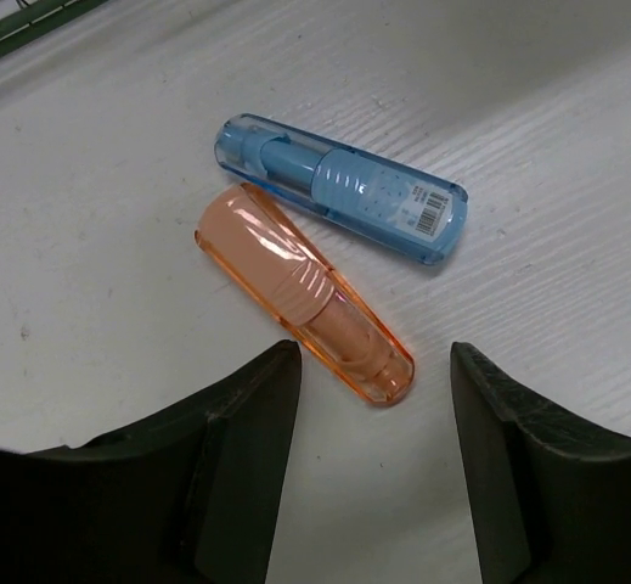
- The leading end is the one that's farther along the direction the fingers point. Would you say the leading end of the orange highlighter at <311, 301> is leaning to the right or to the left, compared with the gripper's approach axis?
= left
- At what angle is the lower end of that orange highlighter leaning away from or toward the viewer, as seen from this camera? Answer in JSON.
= {"direction": "toward", "degrees": 7}
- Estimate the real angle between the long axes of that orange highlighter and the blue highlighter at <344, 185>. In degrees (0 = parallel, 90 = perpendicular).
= 22°
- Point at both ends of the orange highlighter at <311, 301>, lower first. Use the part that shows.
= <402, 396> and <214, 200>
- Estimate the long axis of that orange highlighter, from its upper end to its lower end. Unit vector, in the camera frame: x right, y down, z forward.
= x=0.69, y=0.72, z=-0.12
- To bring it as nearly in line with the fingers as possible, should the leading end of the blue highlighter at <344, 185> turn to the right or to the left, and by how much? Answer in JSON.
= {"turn": "right", "degrees": 67}
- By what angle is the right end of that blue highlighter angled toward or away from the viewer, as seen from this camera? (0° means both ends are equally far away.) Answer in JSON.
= {"direction": "toward", "degrees": 17}
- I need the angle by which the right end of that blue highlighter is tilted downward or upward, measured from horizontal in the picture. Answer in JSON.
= {"direction": "down", "degrees": 23}
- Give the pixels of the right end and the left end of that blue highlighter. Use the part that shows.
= <459, 235> and <219, 131>
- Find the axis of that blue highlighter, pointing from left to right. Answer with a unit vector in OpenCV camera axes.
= x=0.88, y=0.41, z=-0.24
